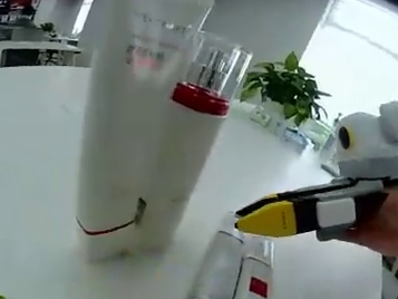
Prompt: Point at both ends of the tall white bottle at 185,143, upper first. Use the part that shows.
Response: 228,40 and 147,250

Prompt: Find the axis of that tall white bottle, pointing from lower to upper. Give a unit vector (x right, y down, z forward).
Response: [0.36, -0.90, -0.26]

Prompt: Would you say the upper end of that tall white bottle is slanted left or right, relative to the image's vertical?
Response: right

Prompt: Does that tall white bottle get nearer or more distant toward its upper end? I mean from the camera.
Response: nearer

